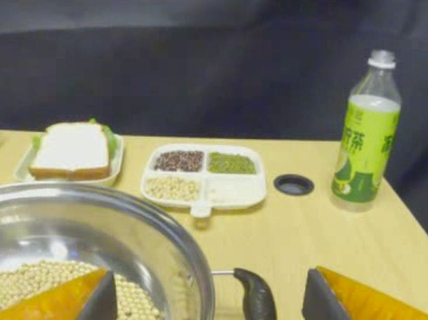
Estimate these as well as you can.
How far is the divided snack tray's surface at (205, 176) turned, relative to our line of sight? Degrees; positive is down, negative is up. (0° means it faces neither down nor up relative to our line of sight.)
-57

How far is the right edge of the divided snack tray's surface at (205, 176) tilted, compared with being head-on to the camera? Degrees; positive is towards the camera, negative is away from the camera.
-3

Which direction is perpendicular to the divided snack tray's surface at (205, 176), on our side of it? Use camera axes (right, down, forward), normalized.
(0.04, -0.86, -0.50)

